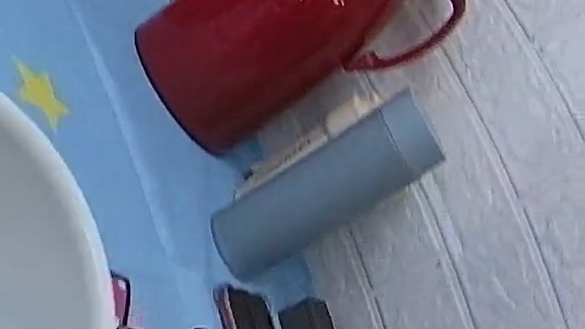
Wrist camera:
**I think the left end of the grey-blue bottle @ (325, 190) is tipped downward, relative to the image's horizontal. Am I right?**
Yes.

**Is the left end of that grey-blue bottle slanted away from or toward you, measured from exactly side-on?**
Away.

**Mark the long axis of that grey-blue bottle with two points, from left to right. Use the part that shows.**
(220, 257) and (426, 119)

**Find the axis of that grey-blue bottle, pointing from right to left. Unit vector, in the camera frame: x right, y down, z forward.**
[-0.82, 0.51, 0.25]

